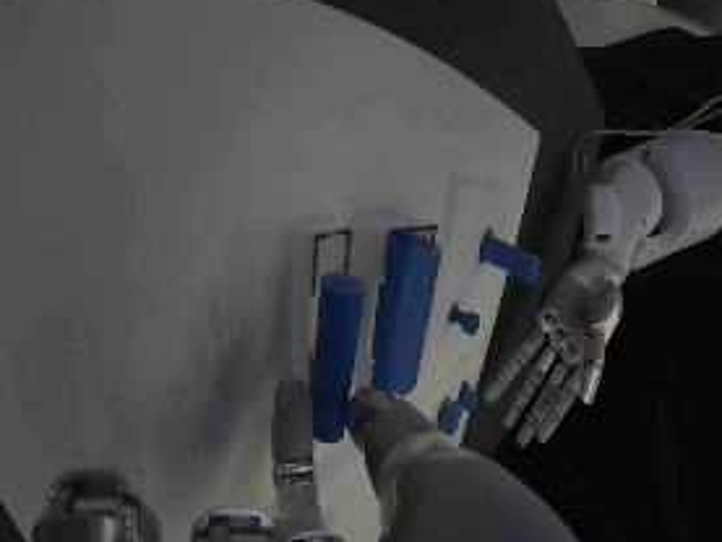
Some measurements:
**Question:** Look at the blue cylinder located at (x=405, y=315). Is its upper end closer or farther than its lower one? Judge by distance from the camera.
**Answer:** closer

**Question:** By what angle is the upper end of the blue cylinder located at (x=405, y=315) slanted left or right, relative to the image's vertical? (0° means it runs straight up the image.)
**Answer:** 11° right

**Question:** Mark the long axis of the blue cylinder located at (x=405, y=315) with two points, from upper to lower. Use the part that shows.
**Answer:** (x=420, y=235) and (x=391, y=393)

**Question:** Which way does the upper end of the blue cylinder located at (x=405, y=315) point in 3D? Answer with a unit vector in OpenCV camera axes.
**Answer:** x=0.15, y=-0.95, z=-0.27

